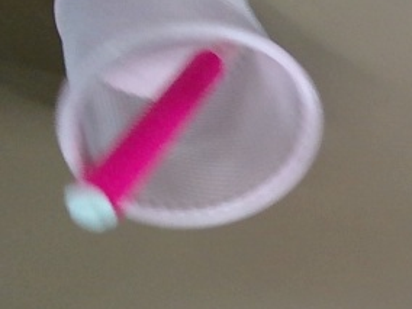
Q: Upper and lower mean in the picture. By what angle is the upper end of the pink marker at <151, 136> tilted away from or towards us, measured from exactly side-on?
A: away by 38°
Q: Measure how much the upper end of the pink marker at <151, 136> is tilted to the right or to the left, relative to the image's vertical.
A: right by 39°
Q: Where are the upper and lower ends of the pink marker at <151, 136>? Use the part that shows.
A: <218, 54> and <79, 225>
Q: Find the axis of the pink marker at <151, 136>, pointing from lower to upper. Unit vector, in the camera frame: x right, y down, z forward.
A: x=0.43, y=-0.67, z=0.61
